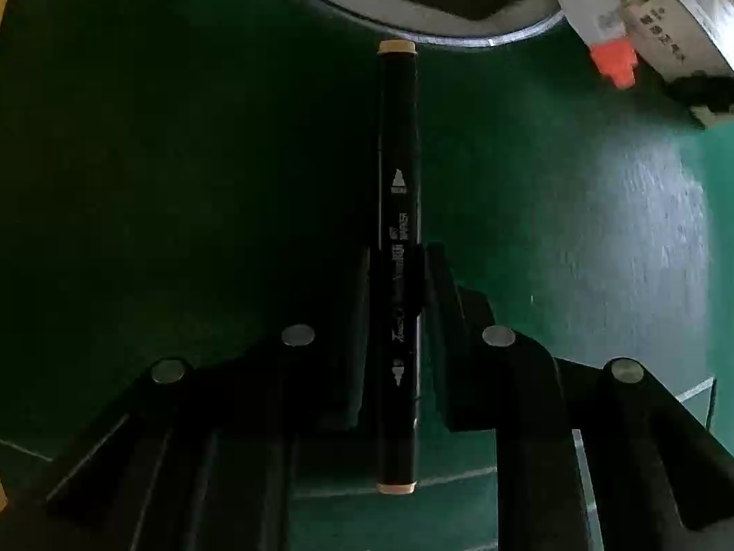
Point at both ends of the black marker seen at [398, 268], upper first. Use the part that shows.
[398, 40] and [397, 494]
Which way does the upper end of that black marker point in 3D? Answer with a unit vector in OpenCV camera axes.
(0.01, -1.00, 0.00)
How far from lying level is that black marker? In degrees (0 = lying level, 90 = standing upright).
4 degrees
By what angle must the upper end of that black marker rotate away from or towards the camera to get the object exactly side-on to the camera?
Turn it 1 degree towards the camera
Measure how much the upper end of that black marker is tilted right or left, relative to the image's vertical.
0 degrees
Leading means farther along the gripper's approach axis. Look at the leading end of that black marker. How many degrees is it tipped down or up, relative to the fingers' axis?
59 degrees up
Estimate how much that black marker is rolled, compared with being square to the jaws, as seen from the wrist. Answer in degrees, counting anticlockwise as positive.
0
